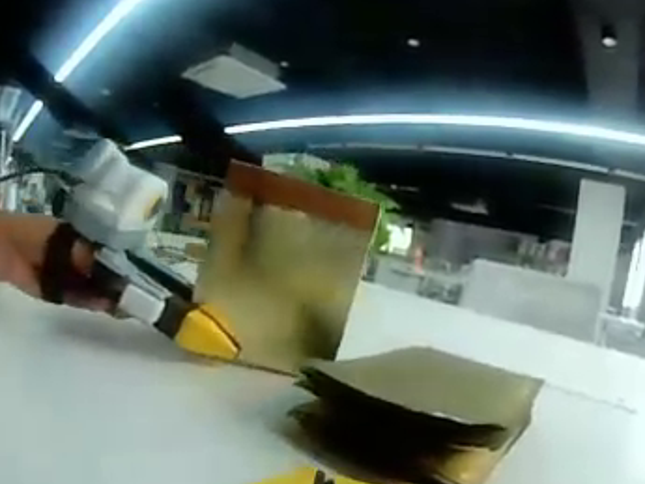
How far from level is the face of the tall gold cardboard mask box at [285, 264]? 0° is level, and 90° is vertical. 87 degrees
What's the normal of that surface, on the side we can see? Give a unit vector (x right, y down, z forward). [0.08, 0.06, -0.99]
